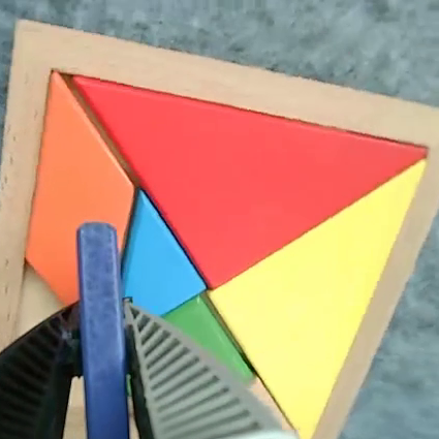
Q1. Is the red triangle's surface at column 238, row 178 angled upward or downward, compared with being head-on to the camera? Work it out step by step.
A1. Normal (right, down, forward): x=0.28, y=0.25, z=-0.93
Result: down

